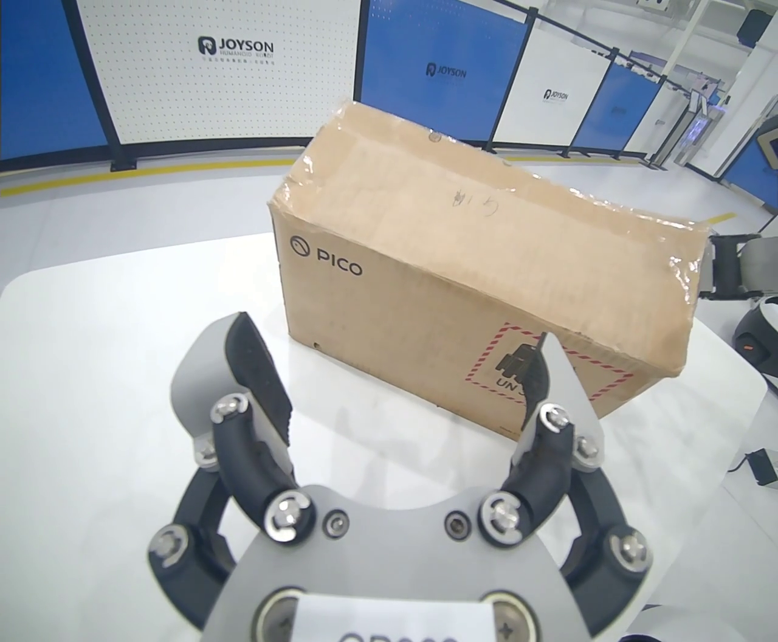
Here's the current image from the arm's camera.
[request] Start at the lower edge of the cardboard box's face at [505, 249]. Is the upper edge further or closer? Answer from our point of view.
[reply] Further
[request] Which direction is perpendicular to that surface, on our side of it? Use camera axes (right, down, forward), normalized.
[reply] (0.04, -0.36, -0.93)
